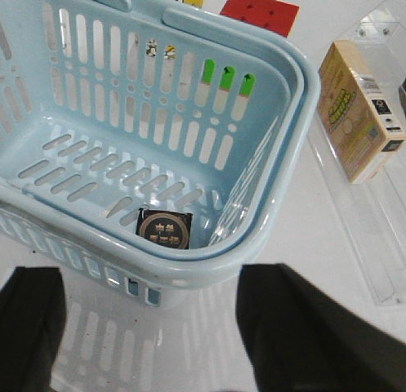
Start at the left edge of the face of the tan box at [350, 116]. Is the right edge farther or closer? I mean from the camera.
Closer
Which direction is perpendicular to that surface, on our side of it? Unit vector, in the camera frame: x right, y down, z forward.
(-0.97, 0.05, -0.25)
